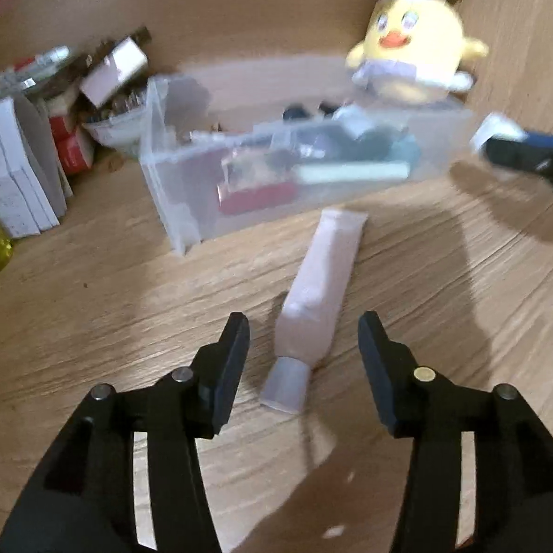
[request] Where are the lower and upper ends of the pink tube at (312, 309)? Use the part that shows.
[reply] (276, 411) and (345, 206)
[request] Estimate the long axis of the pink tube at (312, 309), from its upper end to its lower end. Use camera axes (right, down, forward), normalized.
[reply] [-0.35, 0.78, -0.52]
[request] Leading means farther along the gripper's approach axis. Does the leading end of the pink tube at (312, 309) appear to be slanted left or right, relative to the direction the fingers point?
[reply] right
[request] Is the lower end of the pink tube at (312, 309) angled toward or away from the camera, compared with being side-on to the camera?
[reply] toward the camera
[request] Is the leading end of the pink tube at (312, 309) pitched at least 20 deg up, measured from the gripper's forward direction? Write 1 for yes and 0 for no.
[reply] 1
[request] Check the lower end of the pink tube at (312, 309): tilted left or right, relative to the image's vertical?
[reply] left
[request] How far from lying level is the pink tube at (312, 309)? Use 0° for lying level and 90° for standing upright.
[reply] 1 deg
